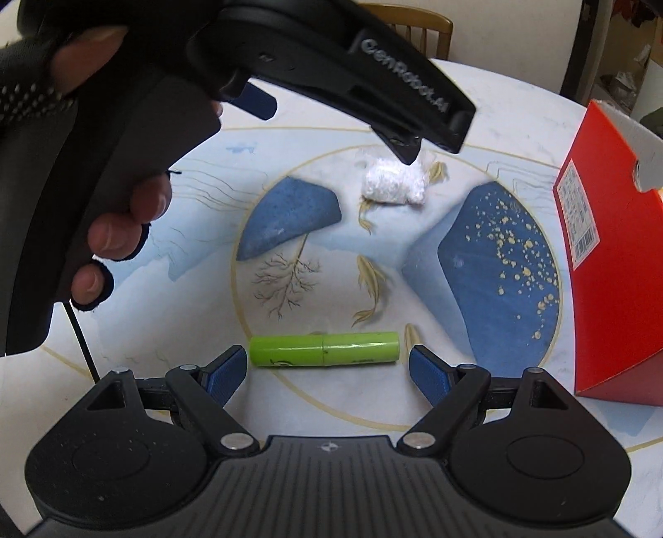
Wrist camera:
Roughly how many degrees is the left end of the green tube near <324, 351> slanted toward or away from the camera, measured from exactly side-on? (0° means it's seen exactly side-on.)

away by 5°

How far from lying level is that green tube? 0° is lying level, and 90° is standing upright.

1°

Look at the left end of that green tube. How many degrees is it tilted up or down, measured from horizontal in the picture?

down by 2°

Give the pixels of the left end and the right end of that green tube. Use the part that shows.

<248, 352> and <400, 347>

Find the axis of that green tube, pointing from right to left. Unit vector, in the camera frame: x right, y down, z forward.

[-1.00, 0.05, 0.05]

